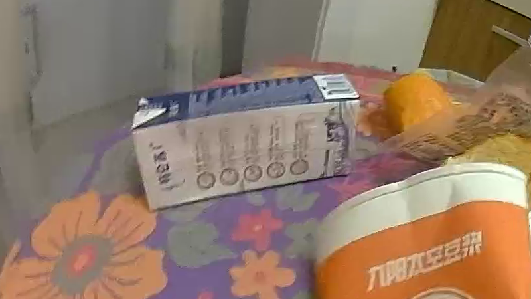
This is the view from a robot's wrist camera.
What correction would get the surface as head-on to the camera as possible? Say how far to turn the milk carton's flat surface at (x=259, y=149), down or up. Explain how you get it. Normal (right, down, forward): [0.11, 0.52, -0.84]
Result: turn it up by 32°
